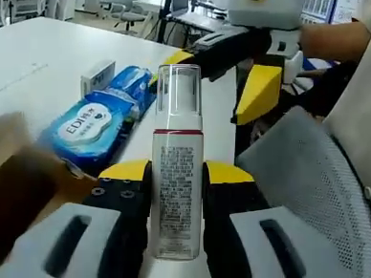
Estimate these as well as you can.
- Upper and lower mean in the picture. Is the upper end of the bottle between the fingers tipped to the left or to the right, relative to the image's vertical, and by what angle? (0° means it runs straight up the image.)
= 1 degree right
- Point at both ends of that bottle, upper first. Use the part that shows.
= (179, 65) and (176, 259)
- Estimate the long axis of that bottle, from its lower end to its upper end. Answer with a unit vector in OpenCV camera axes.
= (0.01, -1.00, 0.04)
